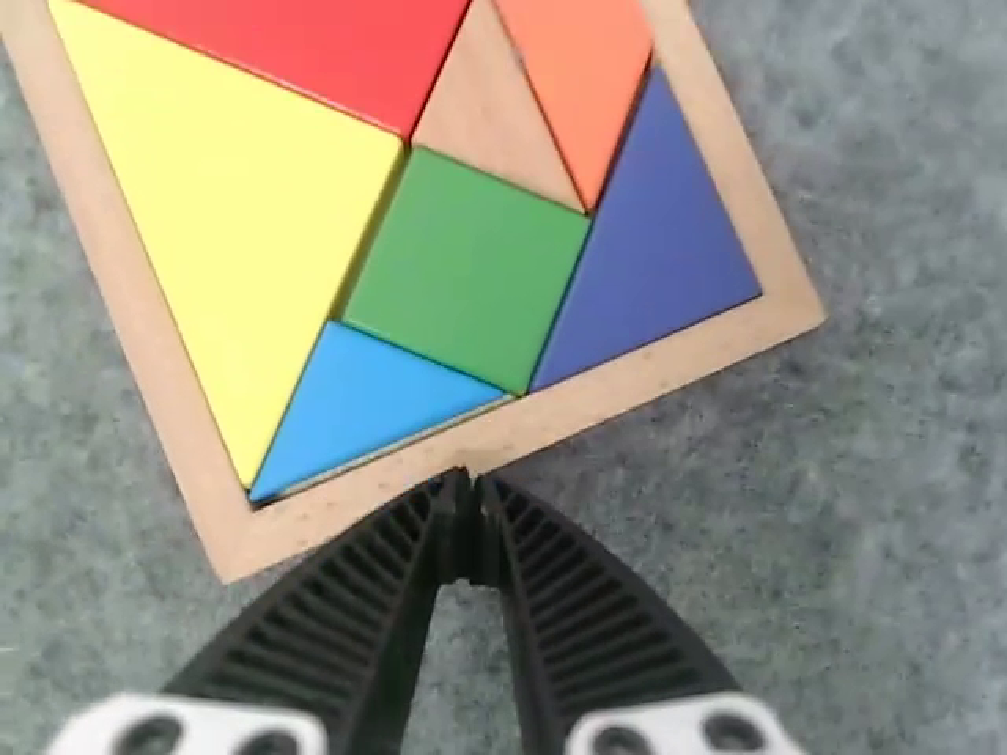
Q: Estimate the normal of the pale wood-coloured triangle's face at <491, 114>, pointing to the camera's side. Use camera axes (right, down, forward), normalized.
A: (0.09, -0.06, -0.99)
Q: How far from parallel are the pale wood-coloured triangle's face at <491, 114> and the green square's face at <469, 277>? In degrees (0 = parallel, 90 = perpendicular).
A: 2 degrees
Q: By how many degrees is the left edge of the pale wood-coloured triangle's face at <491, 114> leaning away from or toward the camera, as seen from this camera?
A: 5 degrees toward
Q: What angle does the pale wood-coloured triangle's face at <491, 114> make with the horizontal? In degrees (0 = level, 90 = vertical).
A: 1 degree
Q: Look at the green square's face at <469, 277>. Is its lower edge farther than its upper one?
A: no
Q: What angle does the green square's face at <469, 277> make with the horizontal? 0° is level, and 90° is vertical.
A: 1 degree
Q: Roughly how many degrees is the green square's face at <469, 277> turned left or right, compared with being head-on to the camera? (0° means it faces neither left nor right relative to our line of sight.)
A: 1 degree right
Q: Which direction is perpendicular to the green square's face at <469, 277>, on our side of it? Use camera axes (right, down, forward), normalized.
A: (0.07, -0.08, -0.99)
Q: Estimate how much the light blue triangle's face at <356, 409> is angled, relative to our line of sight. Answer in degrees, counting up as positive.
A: 2
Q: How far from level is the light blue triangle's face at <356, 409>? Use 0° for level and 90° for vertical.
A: 1 degree
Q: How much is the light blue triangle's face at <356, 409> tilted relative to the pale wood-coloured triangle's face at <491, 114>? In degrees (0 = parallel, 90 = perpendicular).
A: 2 degrees
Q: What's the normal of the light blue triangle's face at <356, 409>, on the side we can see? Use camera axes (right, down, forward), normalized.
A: (0.08, -0.08, -0.99)
